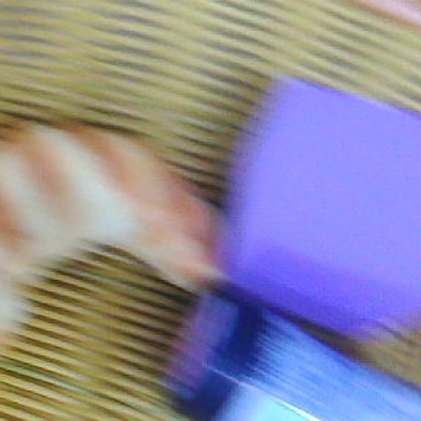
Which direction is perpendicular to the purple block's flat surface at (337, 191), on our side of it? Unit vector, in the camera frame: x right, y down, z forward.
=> x=0.27, y=-0.32, z=-0.91
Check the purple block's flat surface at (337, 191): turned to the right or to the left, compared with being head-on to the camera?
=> to the right
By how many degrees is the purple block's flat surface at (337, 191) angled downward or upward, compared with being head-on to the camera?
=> upward by 21°
